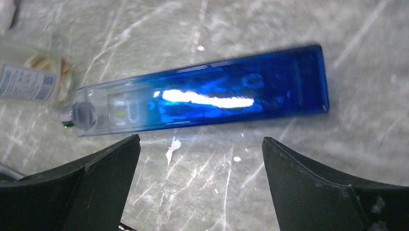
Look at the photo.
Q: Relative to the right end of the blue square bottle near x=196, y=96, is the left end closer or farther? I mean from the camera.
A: farther
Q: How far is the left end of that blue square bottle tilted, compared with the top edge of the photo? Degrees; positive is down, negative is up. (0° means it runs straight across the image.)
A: 7
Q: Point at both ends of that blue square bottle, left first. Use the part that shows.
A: x=59, y=113 and x=327, y=80
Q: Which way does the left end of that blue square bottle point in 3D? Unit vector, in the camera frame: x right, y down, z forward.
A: [-0.94, 0.08, 0.33]
